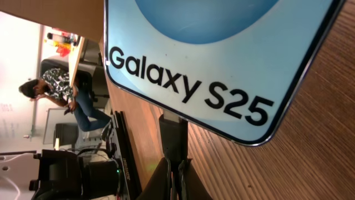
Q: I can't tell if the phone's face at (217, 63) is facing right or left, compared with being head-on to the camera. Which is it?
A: Left.
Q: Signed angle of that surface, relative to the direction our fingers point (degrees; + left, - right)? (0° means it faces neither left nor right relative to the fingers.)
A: 29
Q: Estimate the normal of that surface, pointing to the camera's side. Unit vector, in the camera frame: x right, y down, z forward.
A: [-0.48, 0.28, -0.83]
